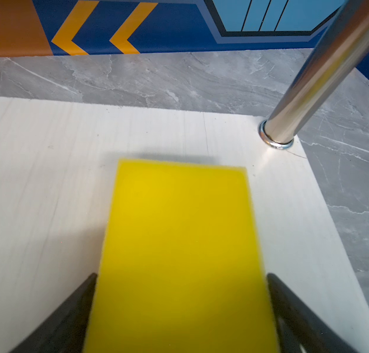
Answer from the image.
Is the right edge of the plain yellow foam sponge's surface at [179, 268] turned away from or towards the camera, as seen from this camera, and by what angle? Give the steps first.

Normal (right, down, forward): [0.14, -0.51, -0.85]
Result: Away by 7 deg

